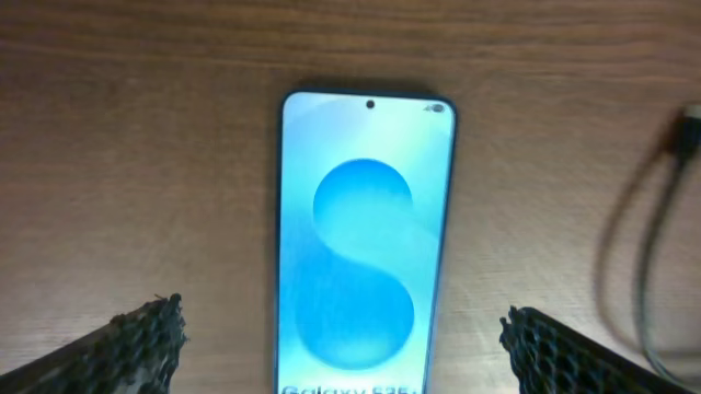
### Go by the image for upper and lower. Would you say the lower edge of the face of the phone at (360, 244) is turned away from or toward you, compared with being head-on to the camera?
Away from me

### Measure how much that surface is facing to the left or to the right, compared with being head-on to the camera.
To the right by 5 degrees

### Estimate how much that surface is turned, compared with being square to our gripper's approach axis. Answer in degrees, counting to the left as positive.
-3

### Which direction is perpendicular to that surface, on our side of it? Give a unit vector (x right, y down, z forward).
x=0.05, y=0.20, z=-0.98

